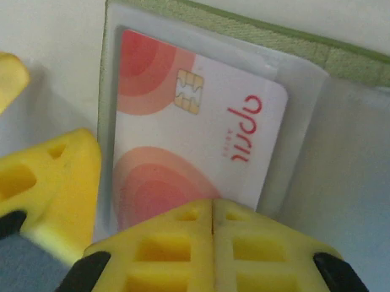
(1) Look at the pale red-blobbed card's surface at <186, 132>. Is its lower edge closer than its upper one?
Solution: No.
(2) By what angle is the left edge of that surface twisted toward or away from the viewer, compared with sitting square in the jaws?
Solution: Away from the viewer by 31°.
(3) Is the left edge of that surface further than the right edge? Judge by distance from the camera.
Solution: Yes.
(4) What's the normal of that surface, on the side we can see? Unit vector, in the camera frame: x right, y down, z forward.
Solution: (-0.55, 0.35, -0.75)
